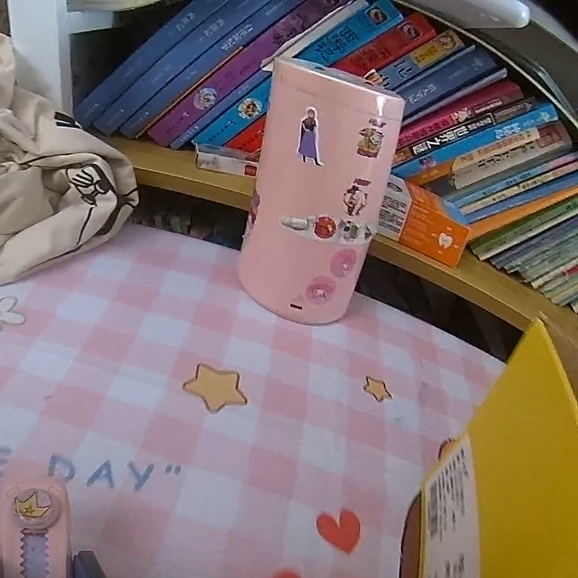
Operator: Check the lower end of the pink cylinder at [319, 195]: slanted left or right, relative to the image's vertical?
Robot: left
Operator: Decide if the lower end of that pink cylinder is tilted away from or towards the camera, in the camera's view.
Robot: away from the camera
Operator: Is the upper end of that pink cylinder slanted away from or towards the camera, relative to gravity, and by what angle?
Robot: 1° away from the camera
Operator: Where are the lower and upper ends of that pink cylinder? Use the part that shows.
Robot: [286, 318] and [341, 71]
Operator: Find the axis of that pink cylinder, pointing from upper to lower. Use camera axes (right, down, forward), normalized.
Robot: x=-0.27, y=0.83, z=0.49
